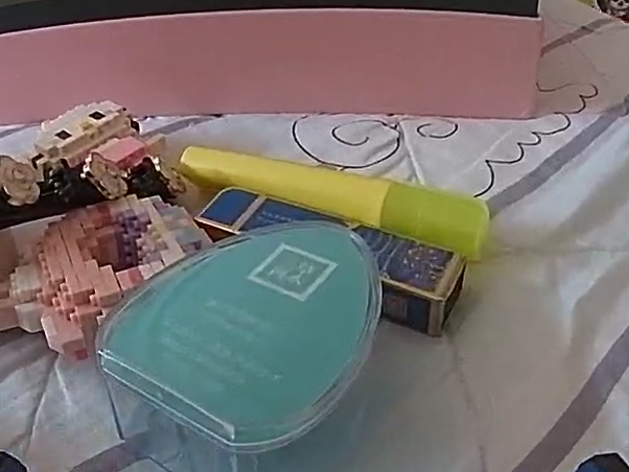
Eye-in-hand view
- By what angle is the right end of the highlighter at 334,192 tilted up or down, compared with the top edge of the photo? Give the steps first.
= Ends: right 487,230; left 180,157
Result: 13 degrees down
